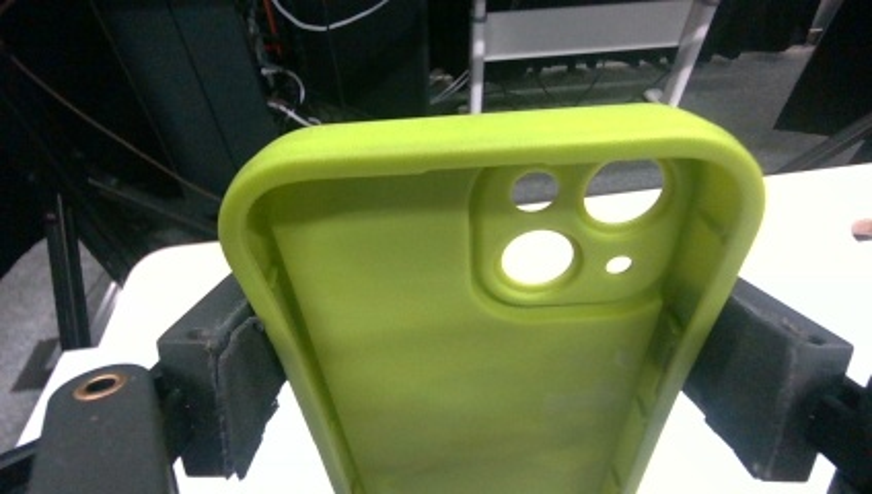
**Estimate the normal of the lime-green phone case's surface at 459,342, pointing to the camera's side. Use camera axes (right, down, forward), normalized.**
x=0.03, y=0.54, z=-0.84

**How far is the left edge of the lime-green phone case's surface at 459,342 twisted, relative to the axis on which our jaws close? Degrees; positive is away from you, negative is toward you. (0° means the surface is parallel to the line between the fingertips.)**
-2

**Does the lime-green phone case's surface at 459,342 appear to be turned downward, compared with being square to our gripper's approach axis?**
Yes

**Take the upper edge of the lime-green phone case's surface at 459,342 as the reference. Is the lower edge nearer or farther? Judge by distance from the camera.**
Farther

